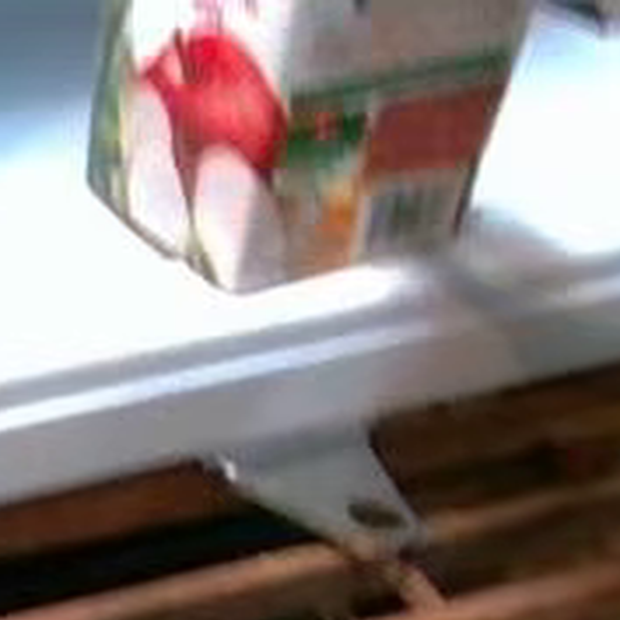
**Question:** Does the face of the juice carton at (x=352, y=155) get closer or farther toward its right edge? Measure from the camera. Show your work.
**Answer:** Normal (right, down, forward): x=0.58, y=0.34, z=-0.74
Result: Farther

